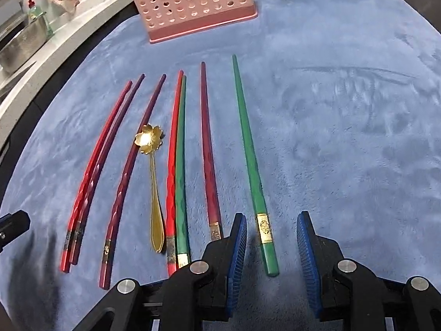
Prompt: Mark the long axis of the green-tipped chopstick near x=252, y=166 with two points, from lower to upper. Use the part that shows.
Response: x=273, y=276 and x=233, y=55

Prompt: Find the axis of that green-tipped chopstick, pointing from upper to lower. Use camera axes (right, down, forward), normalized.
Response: (0.07, 0.81, -0.59)

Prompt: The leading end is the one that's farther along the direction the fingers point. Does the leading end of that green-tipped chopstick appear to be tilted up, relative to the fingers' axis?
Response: yes

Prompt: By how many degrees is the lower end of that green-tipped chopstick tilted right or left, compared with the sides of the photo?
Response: 10 degrees right

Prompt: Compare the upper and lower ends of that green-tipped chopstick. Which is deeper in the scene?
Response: upper

